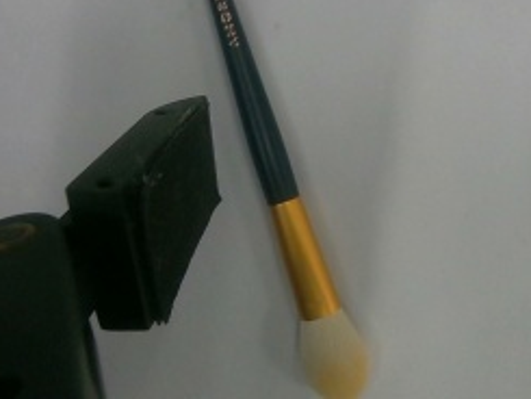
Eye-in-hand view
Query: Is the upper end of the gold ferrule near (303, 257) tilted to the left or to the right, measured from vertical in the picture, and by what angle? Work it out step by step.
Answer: Ends: upper (285, 201); lower (321, 316)
Result: to the left by 17 degrees
